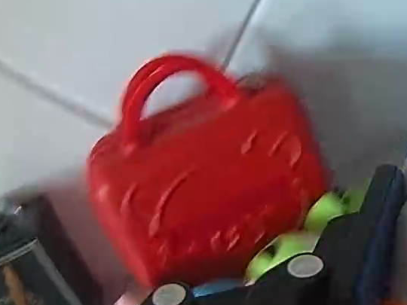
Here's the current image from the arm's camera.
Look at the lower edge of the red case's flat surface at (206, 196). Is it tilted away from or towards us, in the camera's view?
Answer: away
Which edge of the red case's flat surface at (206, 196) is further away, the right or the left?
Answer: right
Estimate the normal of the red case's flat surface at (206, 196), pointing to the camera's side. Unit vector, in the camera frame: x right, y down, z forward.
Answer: (0.16, 0.29, -0.94)
